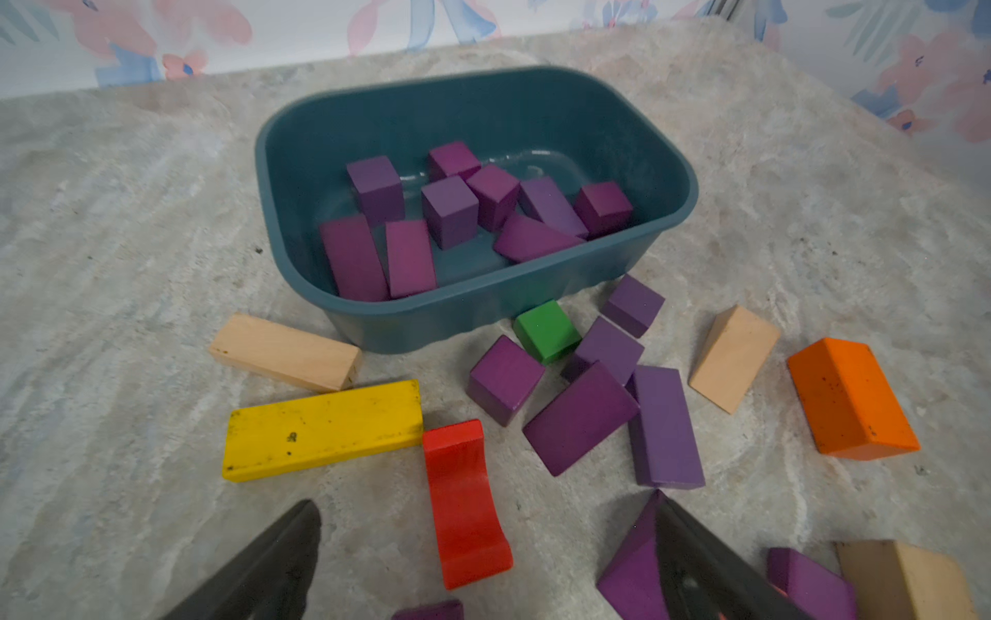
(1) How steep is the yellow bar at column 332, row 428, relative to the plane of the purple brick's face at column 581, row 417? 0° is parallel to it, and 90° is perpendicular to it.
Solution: 38°
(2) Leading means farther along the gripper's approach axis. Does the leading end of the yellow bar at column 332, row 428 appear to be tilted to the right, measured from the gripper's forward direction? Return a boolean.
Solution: true
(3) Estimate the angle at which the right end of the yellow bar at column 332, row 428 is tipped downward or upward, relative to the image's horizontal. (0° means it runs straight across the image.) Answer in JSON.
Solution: {"direction": "up", "degrees": 13}
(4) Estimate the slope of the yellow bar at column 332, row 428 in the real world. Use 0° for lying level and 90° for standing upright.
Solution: 1°
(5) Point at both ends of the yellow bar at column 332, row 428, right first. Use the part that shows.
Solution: column 421, row 407 and column 221, row 454
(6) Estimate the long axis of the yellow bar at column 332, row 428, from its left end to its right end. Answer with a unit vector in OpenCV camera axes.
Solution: (0.96, -0.17, 0.22)
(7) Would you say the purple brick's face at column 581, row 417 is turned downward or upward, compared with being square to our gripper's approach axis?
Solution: up
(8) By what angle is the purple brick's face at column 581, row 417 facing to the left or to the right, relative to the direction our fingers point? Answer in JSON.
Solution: {"direction": "left", "degrees": 30}
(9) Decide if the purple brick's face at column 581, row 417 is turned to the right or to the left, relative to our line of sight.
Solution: left
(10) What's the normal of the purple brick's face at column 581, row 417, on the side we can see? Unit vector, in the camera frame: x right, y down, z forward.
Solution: (-0.44, -0.01, -0.90)
